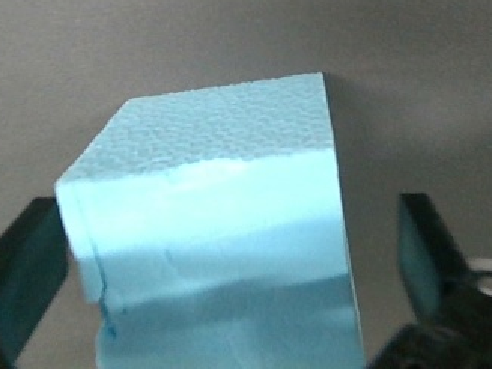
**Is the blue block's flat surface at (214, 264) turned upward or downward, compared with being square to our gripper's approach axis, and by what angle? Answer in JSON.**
{"direction": "down", "degrees": 2}

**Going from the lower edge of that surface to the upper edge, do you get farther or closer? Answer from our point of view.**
Closer.

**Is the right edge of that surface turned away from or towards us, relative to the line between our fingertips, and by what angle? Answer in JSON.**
{"direction": "towards", "degrees": 3}

